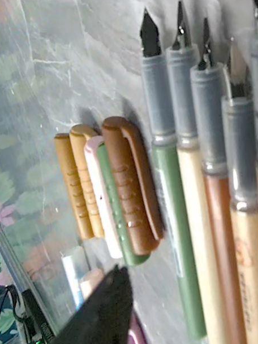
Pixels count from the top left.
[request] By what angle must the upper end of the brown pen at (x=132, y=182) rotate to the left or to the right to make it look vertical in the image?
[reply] Turn it right by 13°.
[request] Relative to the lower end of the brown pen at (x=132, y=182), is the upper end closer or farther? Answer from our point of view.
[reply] Closer.
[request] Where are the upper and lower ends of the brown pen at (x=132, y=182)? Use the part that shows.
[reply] (x=117, y=115) and (x=149, y=254)
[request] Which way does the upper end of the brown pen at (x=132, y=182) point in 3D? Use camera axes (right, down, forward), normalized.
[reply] (-0.25, -0.92, -0.29)
